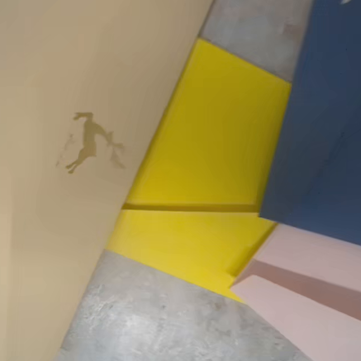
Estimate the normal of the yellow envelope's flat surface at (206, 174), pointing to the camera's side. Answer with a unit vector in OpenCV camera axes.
(0.03, 0.08, -1.00)
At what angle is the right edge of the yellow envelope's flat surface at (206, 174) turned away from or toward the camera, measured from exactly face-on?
away by 6 degrees
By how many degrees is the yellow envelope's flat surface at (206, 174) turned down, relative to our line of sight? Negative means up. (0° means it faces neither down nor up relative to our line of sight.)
4
